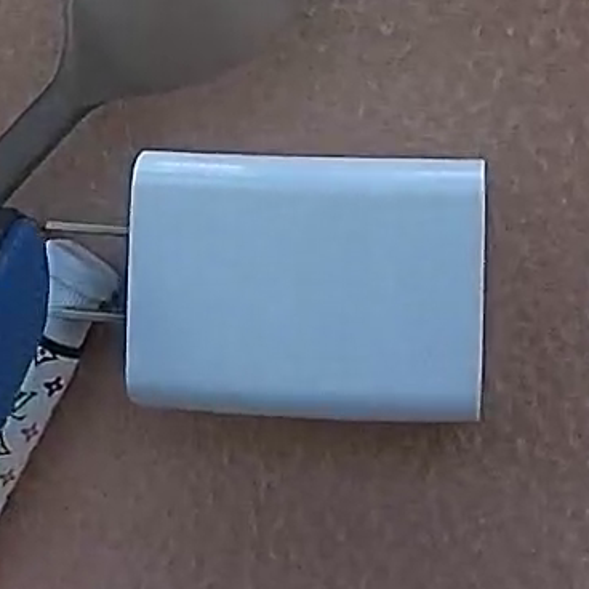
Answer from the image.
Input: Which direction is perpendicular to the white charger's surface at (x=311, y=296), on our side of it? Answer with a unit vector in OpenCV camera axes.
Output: x=-0.18, y=0.07, z=-0.98
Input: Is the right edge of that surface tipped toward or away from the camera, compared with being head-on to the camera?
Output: Toward the camera
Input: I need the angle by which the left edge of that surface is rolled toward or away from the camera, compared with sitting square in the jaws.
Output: Away from the camera by 9 deg
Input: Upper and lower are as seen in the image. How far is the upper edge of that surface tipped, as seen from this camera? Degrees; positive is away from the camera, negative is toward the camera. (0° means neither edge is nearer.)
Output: -4
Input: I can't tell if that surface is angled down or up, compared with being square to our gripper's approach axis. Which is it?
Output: Up
